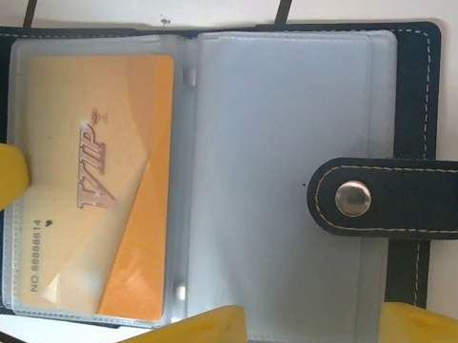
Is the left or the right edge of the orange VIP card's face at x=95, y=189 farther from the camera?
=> The left edge
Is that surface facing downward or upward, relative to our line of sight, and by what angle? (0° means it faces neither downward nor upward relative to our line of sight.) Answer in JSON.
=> {"direction": "up", "degrees": 1}
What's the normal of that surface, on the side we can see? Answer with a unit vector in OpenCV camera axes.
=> [-0.39, -0.06, -0.92]
